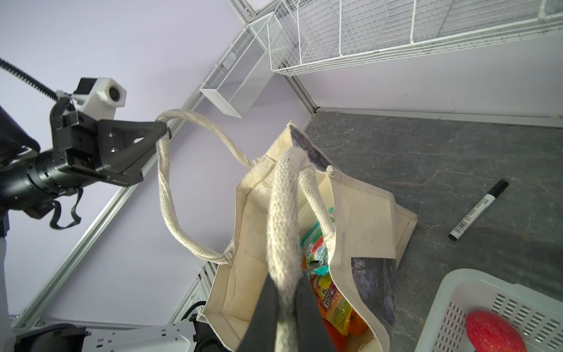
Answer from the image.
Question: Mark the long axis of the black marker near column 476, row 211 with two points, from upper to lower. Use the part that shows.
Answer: column 505, row 180 and column 450, row 239

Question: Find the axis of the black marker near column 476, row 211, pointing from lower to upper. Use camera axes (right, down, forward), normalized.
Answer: [0.69, -0.72, -0.07]

